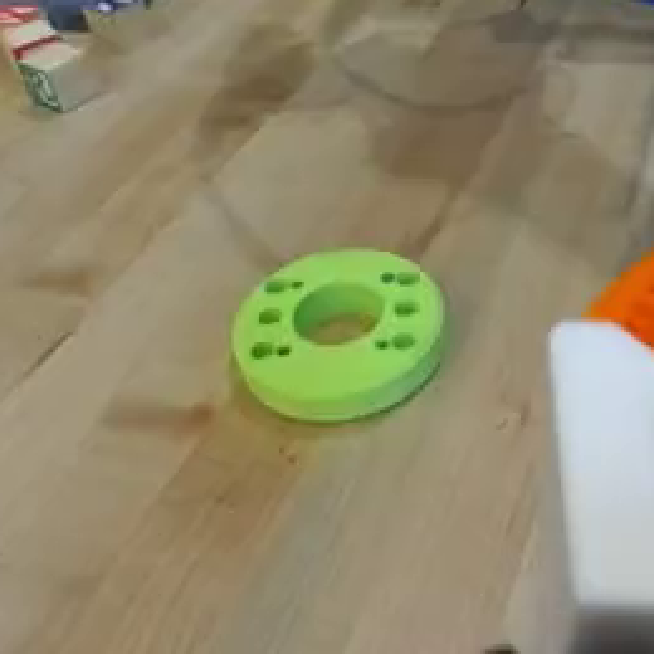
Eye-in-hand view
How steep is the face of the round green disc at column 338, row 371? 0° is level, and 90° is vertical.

2°

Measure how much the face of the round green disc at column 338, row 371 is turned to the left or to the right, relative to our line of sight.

left by 12°

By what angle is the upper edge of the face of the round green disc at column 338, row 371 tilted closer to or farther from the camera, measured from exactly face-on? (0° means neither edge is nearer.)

farther by 41°

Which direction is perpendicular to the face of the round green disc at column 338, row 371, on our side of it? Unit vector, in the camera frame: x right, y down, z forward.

x=-0.16, y=-0.69, z=-0.71

